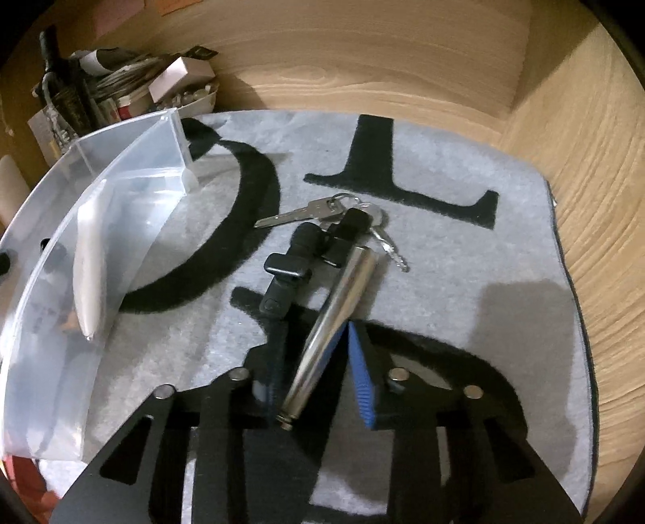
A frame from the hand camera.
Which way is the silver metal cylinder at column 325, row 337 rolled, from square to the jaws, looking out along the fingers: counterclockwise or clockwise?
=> CW
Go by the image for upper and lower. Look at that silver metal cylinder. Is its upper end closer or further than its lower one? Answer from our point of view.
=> further
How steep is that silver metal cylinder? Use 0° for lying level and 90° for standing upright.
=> 5°
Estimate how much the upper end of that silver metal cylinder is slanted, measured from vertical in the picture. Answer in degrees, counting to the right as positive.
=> 25
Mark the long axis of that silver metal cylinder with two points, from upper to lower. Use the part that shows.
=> column 365, row 246 and column 281, row 425
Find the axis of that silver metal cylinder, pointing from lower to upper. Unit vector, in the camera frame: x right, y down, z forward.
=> [0.41, -0.80, 0.44]
